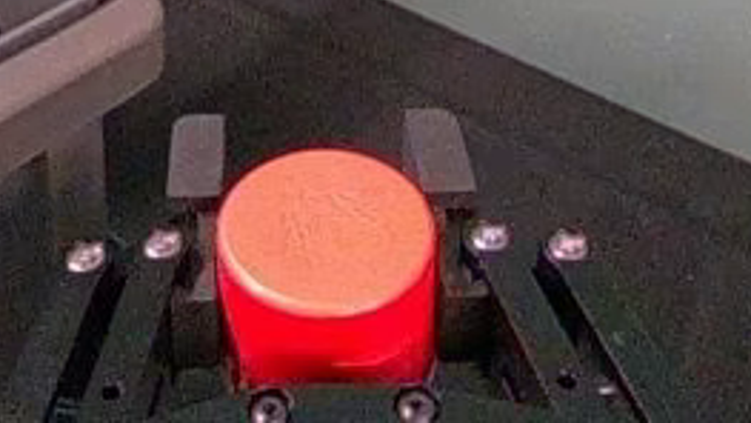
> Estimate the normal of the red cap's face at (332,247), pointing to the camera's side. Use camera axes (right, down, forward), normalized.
[-0.02, -0.75, -0.66]
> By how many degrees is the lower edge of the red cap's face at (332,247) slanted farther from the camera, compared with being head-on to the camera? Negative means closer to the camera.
-47
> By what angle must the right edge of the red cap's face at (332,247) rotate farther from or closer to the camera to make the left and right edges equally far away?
turn it 3° farther from the camera
